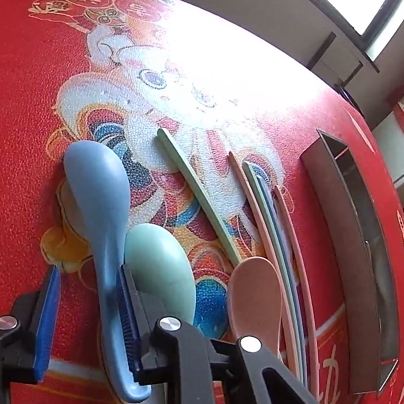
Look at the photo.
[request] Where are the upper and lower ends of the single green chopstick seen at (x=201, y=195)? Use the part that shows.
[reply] (x=159, y=129) and (x=238, y=264)
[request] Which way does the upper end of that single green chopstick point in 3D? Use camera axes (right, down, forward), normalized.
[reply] (-0.51, -0.85, 0.14)
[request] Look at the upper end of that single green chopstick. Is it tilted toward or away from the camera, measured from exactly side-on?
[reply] Away.
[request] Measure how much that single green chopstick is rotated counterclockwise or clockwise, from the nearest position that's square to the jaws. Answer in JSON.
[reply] {"direction": "counterclockwise", "degrees": 29}
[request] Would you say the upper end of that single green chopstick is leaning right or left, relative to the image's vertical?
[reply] Left.
